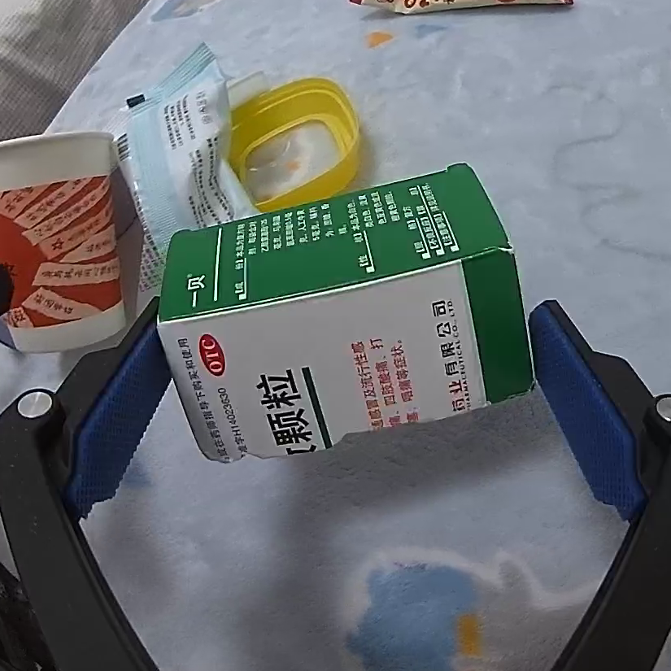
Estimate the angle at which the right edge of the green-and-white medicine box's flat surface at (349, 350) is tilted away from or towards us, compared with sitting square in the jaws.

Away from us by 1 degree.

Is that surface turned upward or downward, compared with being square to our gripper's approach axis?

Upward.

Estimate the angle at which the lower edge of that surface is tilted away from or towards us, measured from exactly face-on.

Away from us by 23 degrees.

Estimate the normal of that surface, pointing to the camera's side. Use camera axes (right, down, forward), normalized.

[-0.02, 0.36, -0.93]

